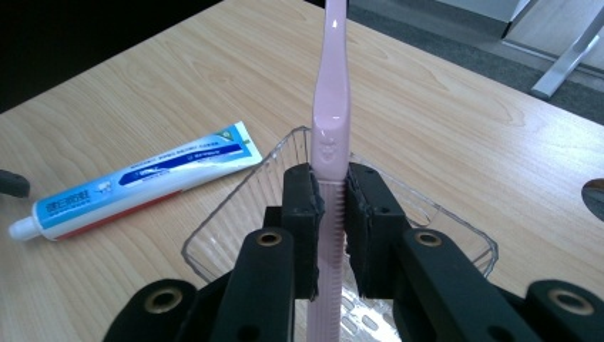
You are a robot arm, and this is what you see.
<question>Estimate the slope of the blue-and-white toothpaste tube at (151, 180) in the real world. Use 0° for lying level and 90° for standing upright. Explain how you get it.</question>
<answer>Ends: left (11, 236); right (254, 139)
Axis, right to left (right, down, forward): [-0.86, 0.39, -0.31]
Up: [-0.07, -0.57, -0.82]
Result: 5°</answer>
